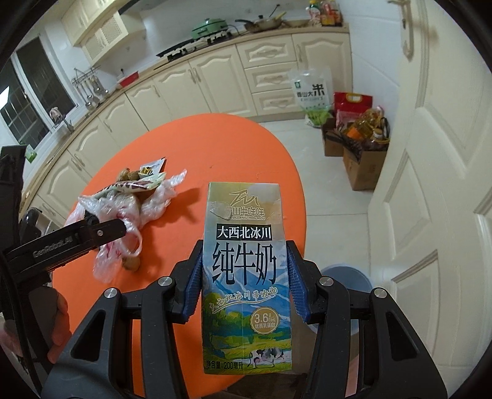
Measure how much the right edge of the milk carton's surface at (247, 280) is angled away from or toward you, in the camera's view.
away by 4 deg
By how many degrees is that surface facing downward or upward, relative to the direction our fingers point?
up by 45 deg
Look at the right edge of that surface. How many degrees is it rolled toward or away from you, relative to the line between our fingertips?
away by 3 deg
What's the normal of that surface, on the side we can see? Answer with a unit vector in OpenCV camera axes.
x=0.06, y=-0.49, z=-0.87
